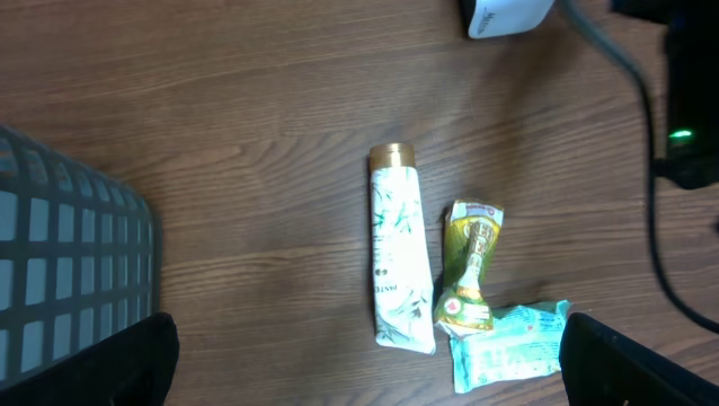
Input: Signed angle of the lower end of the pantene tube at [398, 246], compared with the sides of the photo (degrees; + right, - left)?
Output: 4
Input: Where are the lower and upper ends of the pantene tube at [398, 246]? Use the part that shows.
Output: [406, 354] and [391, 143]
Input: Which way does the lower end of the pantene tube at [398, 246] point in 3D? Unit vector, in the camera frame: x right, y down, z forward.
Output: [0.06, 0.99, -0.13]
